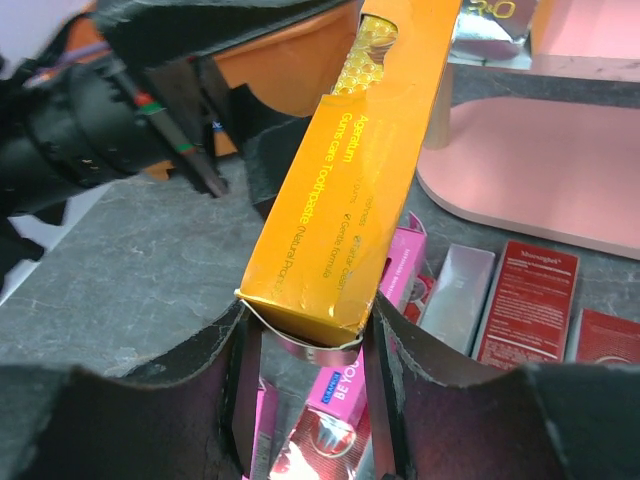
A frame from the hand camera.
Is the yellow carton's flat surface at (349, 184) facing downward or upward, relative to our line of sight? up
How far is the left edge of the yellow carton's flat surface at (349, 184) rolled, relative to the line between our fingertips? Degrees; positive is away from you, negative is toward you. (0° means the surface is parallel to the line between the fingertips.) 4
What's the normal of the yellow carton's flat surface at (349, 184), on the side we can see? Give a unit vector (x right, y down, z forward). (-0.07, -0.42, -0.91)
